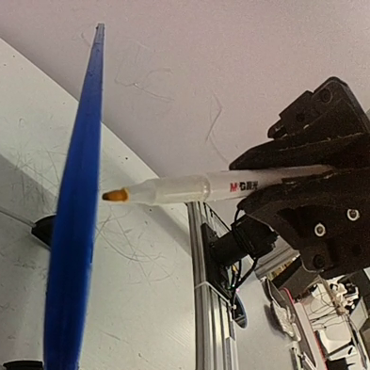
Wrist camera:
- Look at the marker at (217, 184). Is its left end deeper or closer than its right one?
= Closer.
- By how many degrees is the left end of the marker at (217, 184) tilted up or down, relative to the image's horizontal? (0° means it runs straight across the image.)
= 8° down.
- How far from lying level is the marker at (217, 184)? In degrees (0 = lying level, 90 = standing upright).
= 34°.
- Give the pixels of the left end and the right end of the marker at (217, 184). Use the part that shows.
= (103, 202) and (331, 168)
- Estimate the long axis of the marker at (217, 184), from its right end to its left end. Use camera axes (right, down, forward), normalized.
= (-0.83, 0.12, -0.54)
